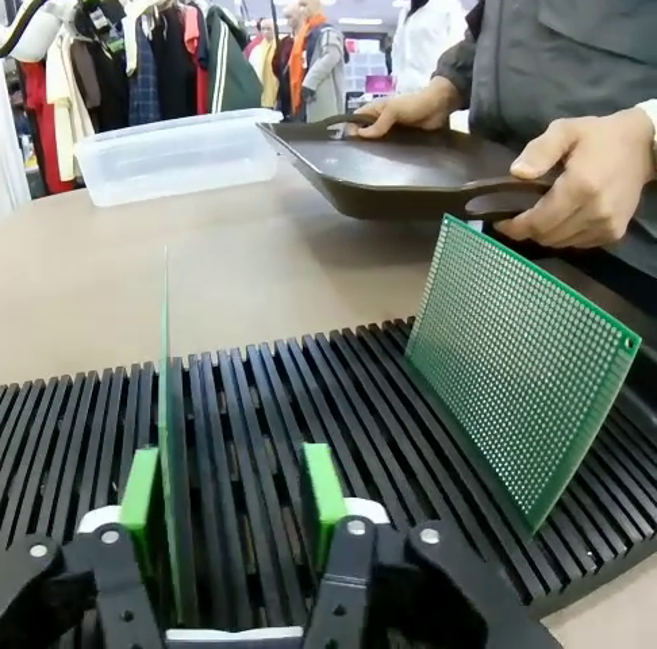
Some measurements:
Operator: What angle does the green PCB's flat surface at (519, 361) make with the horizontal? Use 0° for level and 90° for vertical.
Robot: 77 deg
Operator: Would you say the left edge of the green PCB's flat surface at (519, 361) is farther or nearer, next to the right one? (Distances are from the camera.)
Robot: farther
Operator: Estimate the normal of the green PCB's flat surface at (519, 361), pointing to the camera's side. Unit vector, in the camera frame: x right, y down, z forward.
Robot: [-0.93, -0.05, -0.35]
